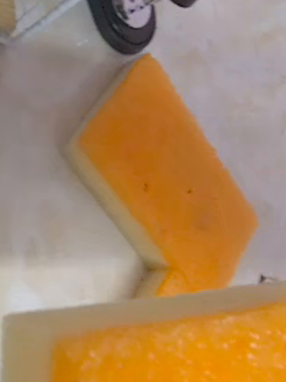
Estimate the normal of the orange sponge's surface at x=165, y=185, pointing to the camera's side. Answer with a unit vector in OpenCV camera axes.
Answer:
x=0.68, y=-0.15, z=-0.72
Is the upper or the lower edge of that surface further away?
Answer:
Upper.
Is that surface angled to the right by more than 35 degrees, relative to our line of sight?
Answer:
Yep.
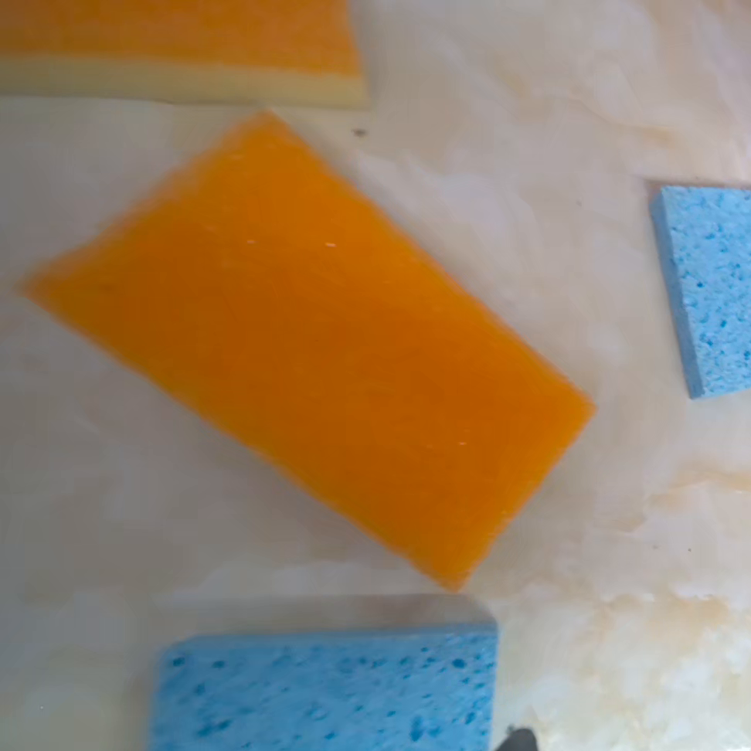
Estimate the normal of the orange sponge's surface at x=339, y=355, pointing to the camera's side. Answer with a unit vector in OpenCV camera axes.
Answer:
x=-0.08, y=-0.22, z=-0.97
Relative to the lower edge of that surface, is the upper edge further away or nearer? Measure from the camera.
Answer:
Further away.
